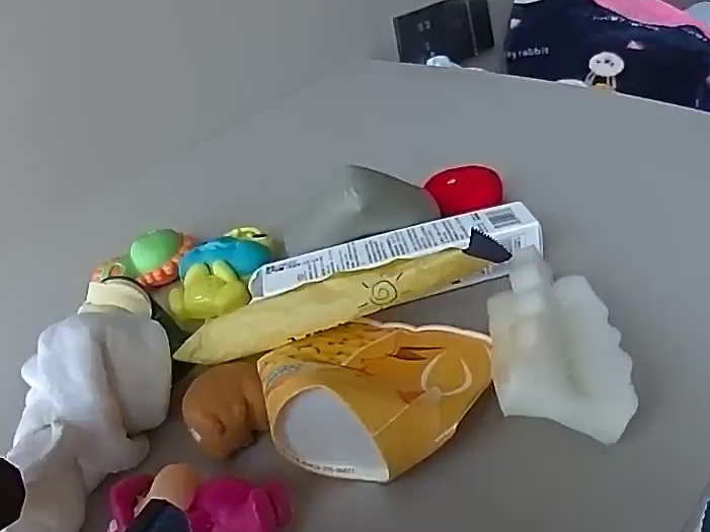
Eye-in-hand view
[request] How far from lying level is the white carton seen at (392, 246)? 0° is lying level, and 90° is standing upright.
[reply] 0 degrees
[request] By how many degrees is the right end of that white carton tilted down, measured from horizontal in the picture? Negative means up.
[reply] -14
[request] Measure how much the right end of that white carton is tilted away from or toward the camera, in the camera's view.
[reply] Away by 4 degrees
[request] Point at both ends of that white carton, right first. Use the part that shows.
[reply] (537, 211) and (248, 285)
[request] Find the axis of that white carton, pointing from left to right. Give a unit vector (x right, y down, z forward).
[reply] (0.97, -0.25, 0.01)
